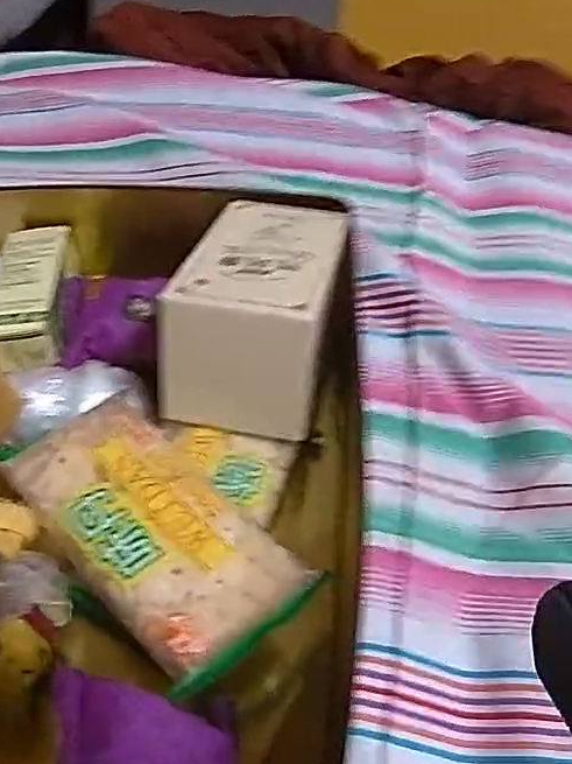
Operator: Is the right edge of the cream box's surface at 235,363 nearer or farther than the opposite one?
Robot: nearer
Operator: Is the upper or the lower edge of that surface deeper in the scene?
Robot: lower
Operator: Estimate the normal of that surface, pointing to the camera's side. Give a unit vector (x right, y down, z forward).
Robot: x=-0.16, y=0.52, z=-0.84
